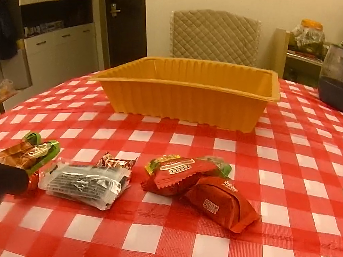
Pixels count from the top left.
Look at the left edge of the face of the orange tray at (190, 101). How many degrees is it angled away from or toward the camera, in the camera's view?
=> Away by 21 deg
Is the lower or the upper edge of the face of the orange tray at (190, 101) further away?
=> Lower
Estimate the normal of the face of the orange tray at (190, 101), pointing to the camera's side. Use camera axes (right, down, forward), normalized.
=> [-0.34, 0.66, -0.67]
